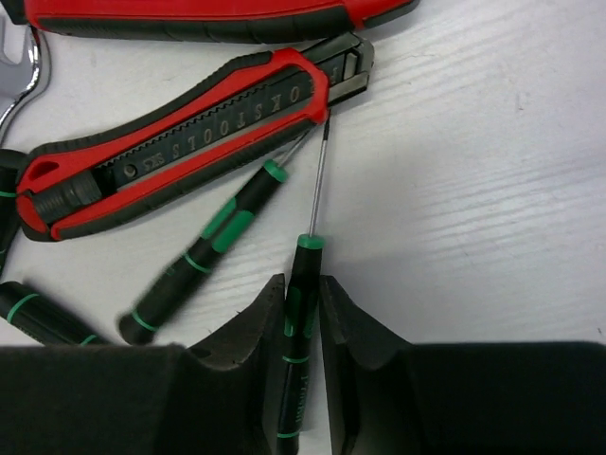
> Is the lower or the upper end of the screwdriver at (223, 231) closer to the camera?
The upper end
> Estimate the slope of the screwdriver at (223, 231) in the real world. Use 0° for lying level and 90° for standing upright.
4°
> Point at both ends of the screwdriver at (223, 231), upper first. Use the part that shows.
(310, 129) and (129, 343)
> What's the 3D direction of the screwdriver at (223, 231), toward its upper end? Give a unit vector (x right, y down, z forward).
[0.66, -0.71, -0.24]
